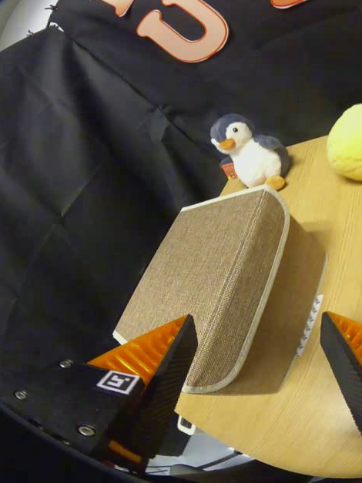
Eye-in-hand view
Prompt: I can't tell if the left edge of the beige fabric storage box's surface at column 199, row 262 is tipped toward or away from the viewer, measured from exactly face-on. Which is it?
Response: Away.

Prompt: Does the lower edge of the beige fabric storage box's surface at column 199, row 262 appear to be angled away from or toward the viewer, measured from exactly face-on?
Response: Toward.

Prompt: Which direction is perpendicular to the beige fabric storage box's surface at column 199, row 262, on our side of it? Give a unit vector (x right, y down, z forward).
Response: x=-0.74, y=-0.51, z=-0.44

